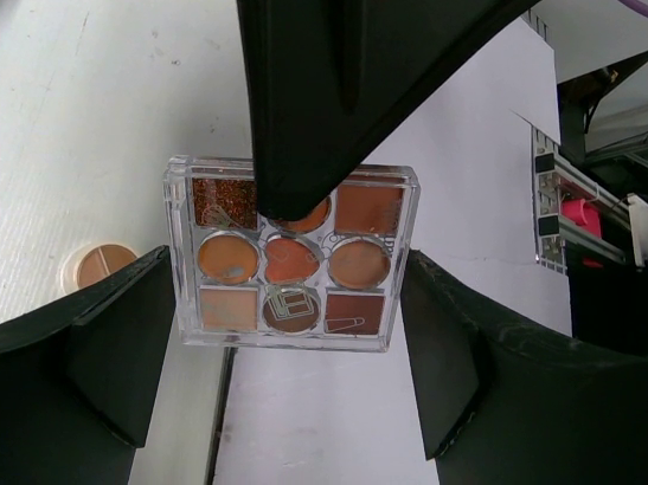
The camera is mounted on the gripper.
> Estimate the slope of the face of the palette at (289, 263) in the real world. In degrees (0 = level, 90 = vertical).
54°
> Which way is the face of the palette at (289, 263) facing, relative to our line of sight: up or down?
down
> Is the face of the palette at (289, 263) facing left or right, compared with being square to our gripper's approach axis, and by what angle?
1° right
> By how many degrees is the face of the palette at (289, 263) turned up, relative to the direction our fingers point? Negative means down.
22
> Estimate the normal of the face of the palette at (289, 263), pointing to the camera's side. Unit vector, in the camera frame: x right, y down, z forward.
x=0.05, y=0.55, z=-0.84
